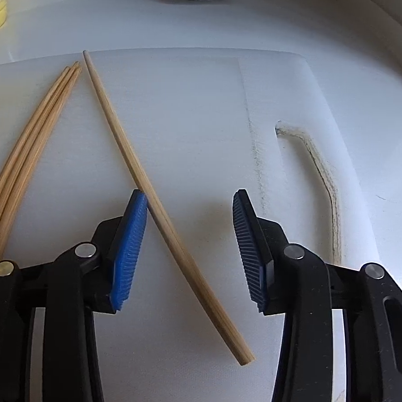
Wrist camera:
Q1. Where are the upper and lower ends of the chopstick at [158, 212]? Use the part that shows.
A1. [83, 51] and [248, 363]

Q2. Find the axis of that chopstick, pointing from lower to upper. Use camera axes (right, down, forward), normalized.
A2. [-0.49, -0.78, 0.38]

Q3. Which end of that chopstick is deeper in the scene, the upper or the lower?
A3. upper

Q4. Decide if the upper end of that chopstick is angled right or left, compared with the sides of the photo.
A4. left

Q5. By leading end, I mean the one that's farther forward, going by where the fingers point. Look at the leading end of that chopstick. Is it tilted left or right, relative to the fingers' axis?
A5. left

